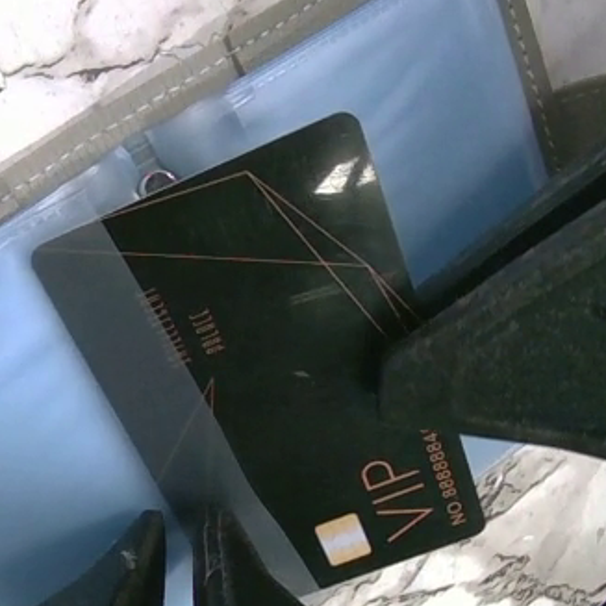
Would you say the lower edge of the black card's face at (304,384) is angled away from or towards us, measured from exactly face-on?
away from us

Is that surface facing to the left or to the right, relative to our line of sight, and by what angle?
to the right by 9 degrees

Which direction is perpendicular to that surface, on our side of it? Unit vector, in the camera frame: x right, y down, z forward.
(0.14, 0.34, -0.93)

